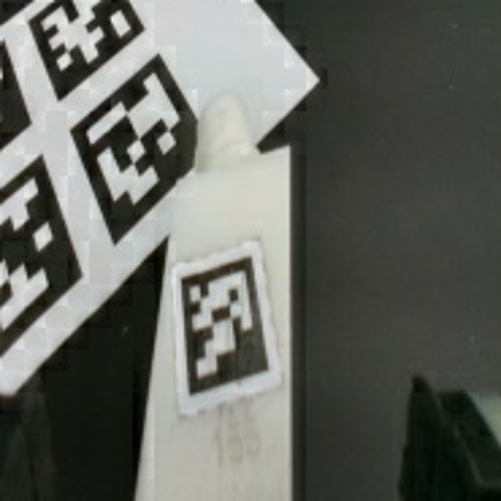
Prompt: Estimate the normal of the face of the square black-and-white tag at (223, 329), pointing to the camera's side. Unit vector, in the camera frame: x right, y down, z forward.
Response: x=-0.03, y=-0.60, z=-0.80

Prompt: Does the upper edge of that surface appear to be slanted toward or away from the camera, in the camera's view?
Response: away

